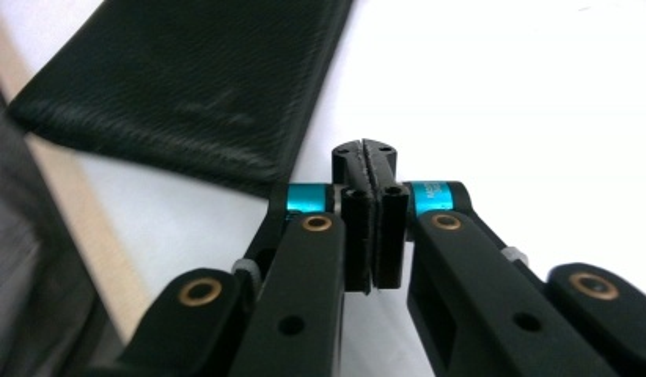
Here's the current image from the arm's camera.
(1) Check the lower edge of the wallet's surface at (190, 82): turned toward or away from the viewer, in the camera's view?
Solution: Toward
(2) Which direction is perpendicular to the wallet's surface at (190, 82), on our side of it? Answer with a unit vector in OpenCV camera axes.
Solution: [0.01, -0.42, -0.91]
